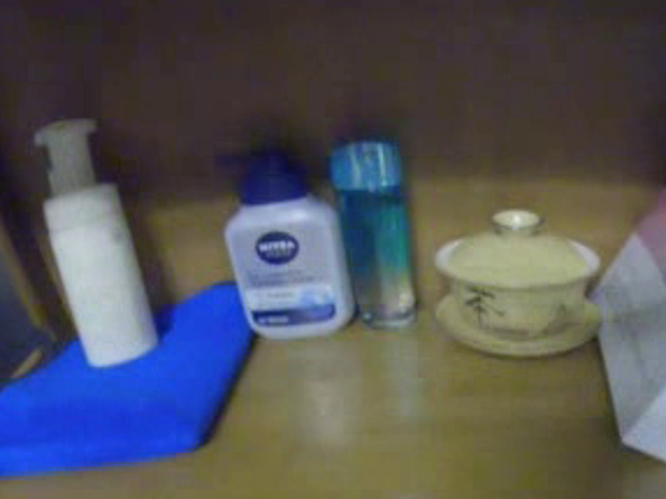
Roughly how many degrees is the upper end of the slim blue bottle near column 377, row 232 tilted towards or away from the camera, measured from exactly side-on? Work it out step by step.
Ends: upper column 364, row 138; lower column 391, row 330
Axis, lower to upper (right, down, forward): x=-0.15, y=-0.86, z=-0.50
Result: 30 deg towards the camera.
